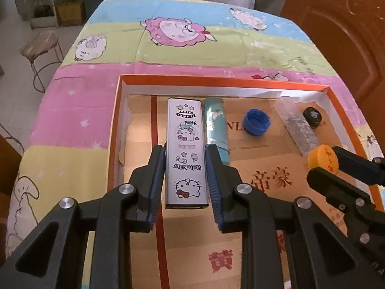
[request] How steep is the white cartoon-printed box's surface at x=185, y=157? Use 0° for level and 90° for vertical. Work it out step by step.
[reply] Normal (right, down, forward): [0.16, -0.42, -0.89]
Up: [0.18, -0.48, -0.86]
Result: 4°
